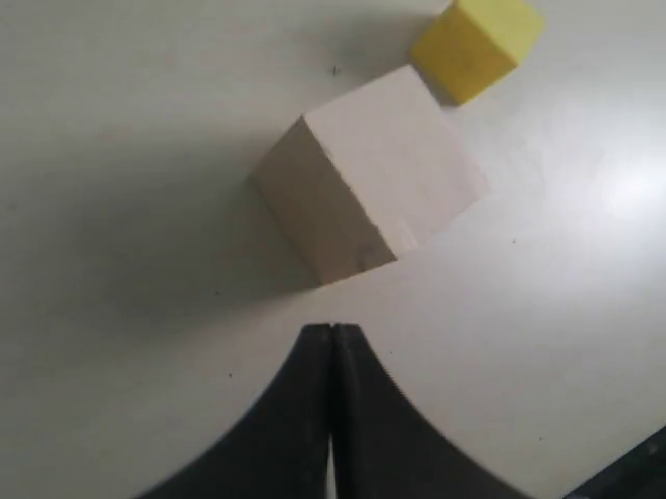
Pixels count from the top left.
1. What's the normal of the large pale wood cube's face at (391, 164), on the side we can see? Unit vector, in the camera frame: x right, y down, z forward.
[0.41, -0.22, -0.89]
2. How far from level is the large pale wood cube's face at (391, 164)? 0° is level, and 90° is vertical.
3 degrees
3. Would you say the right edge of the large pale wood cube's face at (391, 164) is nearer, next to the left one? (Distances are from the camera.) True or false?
false
